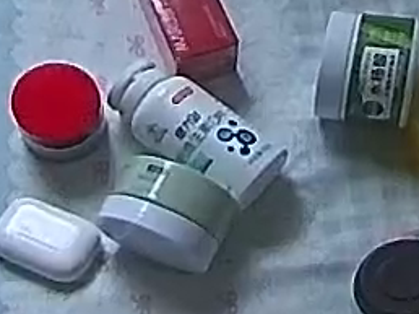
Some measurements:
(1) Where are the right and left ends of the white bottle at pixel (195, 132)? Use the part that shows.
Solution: (275, 180) and (116, 81)
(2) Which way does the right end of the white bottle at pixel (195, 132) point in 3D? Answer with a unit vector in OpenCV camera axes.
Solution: [0.81, 0.54, -0.25]
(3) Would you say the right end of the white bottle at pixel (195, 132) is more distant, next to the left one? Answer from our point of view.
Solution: nope
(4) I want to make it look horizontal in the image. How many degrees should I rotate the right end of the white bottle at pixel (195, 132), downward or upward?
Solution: turn it up by 32°
